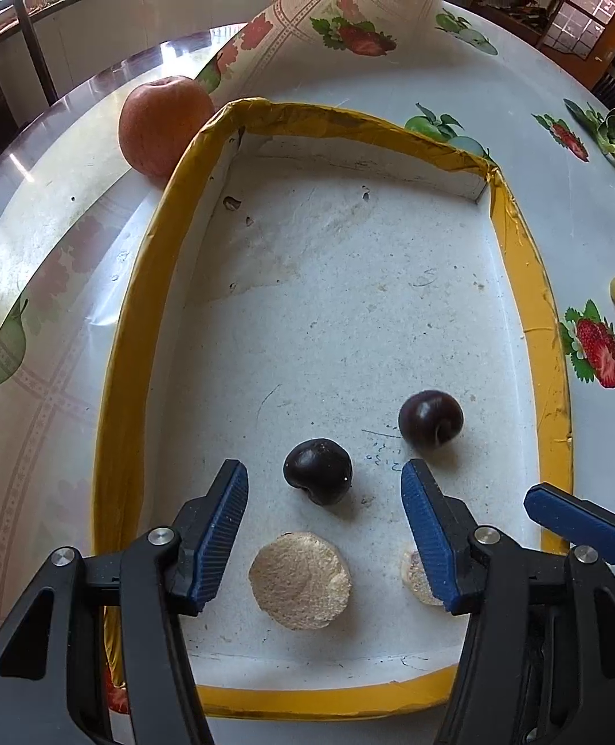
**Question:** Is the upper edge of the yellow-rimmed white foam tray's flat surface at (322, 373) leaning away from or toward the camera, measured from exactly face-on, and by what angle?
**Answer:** Away by 19°.

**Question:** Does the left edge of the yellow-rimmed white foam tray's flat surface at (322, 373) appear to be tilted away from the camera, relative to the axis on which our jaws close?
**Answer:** No.

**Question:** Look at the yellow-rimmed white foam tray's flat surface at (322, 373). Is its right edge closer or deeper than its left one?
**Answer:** Deeper.

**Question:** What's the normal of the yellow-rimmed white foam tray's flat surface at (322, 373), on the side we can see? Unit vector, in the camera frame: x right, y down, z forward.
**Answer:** x=0.11, y=-0.32, z=-0.94

